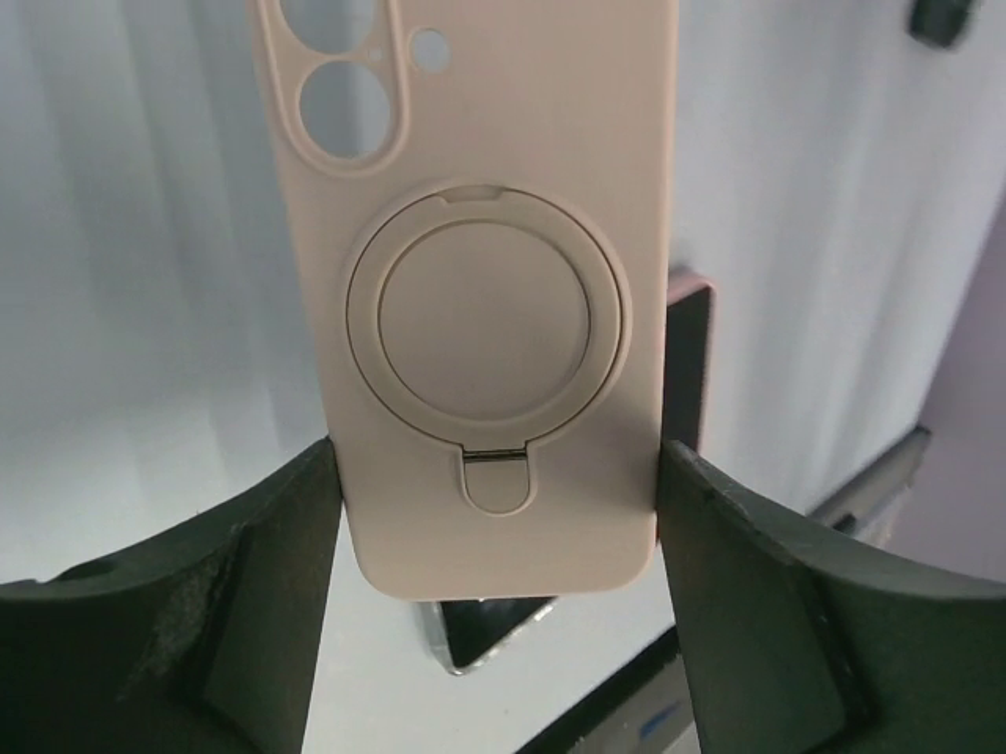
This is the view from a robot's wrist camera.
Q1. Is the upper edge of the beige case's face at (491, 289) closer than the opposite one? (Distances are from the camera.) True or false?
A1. True

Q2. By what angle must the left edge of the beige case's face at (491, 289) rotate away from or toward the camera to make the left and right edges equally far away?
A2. Turn it 2 degrees away from the camera

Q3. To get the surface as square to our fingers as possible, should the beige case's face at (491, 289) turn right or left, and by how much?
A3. Turn it 4 degrees left

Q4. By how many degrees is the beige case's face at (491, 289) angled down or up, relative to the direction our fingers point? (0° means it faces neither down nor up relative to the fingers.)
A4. 27 degrees up

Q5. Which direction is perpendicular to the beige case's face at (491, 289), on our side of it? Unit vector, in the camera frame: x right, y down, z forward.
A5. (0.06, 0.39, -0.92)

